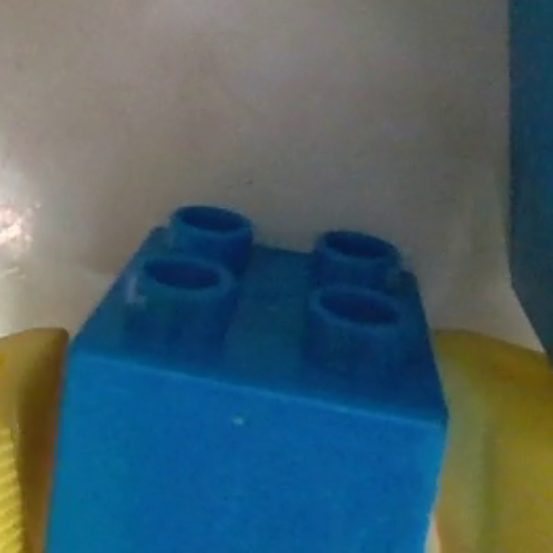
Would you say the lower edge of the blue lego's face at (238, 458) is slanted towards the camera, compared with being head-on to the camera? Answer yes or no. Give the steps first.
Normal (right, down, forward): (-0.06, 0.38, -0.92)
Result: no
